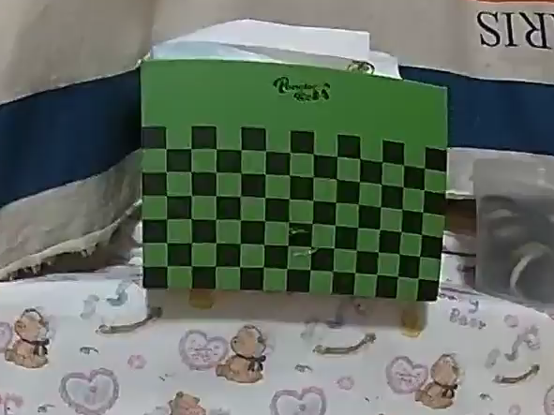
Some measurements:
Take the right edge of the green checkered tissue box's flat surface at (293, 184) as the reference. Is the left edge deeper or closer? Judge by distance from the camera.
closer
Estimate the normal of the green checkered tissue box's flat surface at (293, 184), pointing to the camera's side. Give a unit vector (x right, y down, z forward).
(0.16, 0.01, -0.99)
